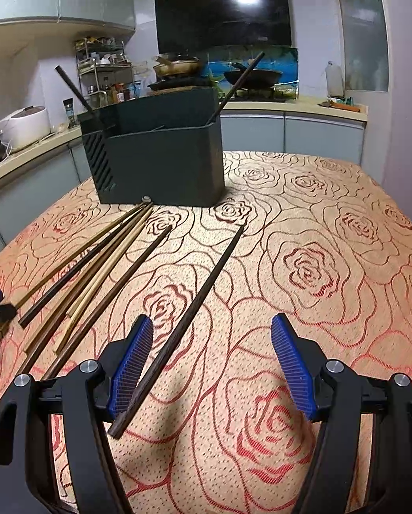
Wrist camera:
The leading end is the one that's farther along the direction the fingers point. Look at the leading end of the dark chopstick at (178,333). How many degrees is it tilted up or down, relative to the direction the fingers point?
up by 26°

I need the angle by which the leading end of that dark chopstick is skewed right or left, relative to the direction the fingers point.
right by 26°

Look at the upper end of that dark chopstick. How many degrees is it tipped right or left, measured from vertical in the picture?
right by 32°

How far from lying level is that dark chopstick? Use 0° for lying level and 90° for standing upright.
0°

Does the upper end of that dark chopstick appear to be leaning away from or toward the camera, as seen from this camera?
away

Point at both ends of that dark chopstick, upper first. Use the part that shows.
(244,225) and (112,437)

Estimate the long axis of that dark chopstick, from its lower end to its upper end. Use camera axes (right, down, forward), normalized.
x=0.42, y=-0.59, z=0.69

